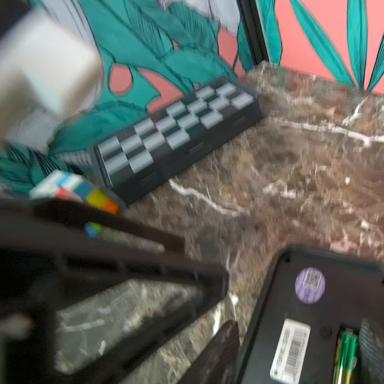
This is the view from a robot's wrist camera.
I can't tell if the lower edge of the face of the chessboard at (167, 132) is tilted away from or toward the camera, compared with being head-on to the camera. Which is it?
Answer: Toward the camera.
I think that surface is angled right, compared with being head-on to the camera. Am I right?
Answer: Nope.
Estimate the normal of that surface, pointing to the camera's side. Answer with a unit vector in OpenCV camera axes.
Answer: x=-0.47, y=-0.63, z=-0.62
